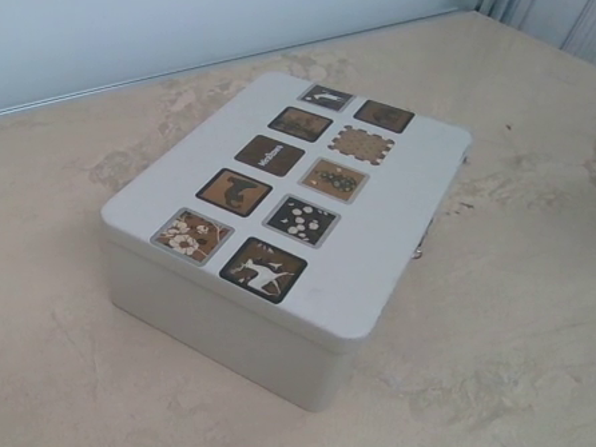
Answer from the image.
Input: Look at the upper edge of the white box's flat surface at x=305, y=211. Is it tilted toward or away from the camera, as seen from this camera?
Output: away
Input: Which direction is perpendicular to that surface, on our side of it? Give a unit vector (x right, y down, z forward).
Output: [0.18, -0.74, -0.64]
